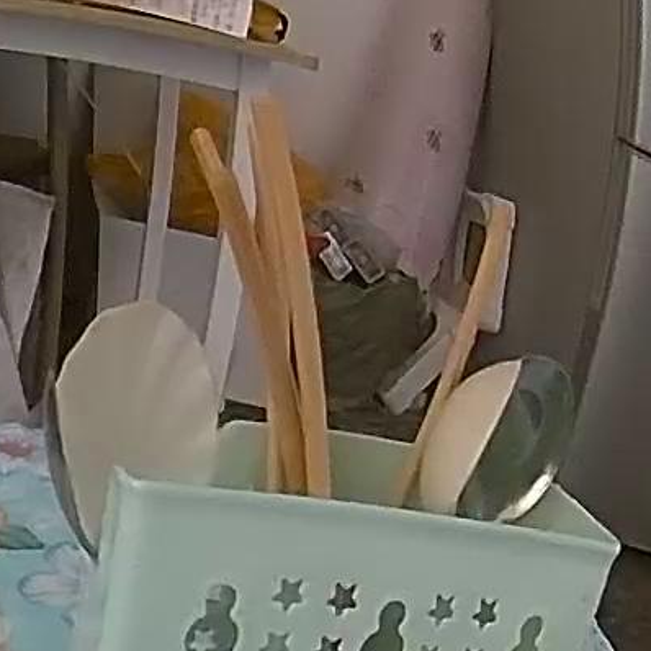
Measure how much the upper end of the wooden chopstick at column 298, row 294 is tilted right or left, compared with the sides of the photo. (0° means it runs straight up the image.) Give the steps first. Ends: upper column 254, row 96; lower column 320, row 496
Result: left by 9°
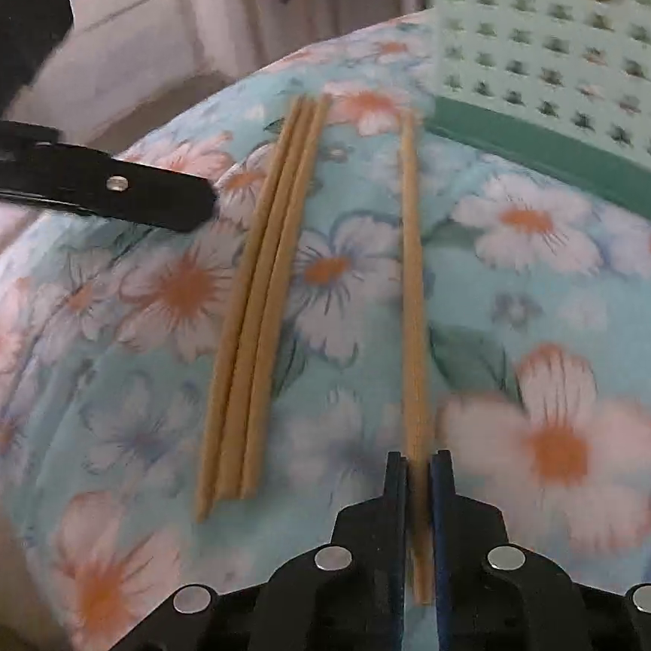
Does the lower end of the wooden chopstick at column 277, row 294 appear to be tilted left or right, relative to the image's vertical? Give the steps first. Ends: lower column 249, row 497; upper column 326, row 95
Result: left
